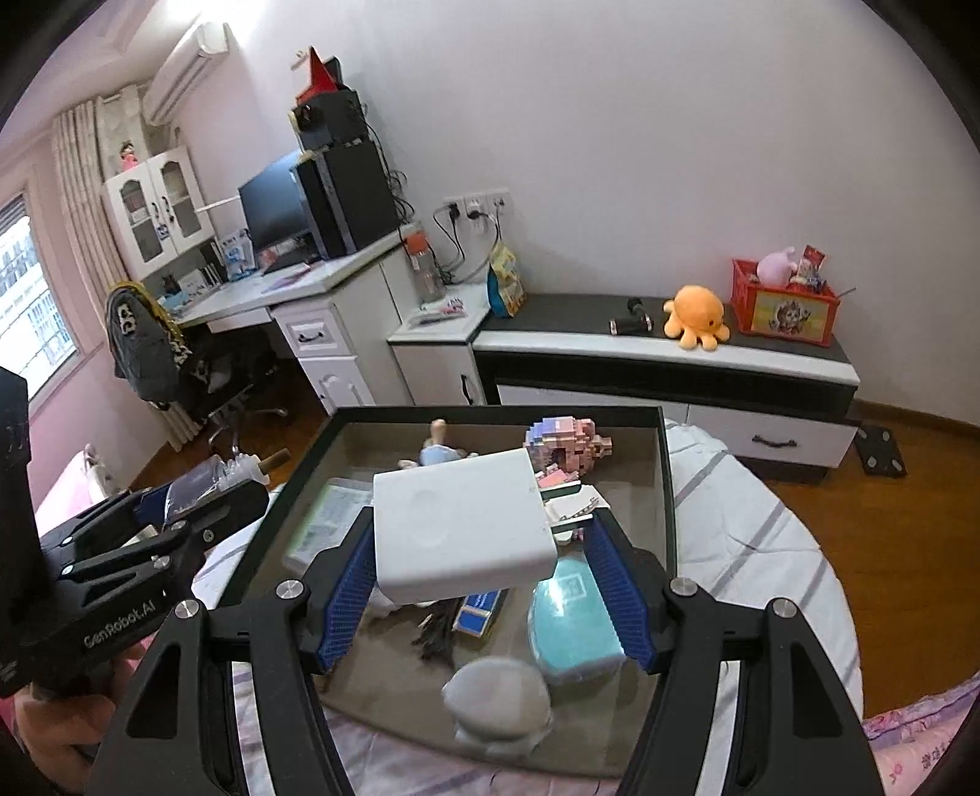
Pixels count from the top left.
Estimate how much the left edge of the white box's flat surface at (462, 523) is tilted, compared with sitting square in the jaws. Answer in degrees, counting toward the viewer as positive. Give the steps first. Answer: Normal (right, down, forward): (-0.06, -0.69, -0.72)
Line between the fingertips: (1.00, 0.00, 0.02)
Result: -4
